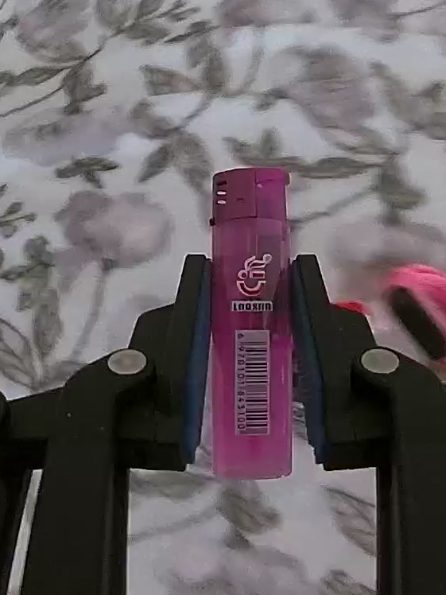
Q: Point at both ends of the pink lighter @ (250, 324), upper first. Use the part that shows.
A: (249, 167) and (251, 478)
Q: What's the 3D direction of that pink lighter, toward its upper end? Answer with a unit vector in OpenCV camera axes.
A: [0.01, -1.00, 0.09]
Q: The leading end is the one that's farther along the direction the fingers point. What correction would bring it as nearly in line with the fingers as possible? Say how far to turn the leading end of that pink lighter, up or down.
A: Turn it down by 52 degrees.
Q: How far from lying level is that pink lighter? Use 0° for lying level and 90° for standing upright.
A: 6 degrees.
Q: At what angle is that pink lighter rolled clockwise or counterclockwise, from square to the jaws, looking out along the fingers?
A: 0 degrees.
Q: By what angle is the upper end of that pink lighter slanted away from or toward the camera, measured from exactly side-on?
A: Away by 2 degrees.
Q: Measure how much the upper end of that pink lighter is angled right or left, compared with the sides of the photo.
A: 0 degrees.
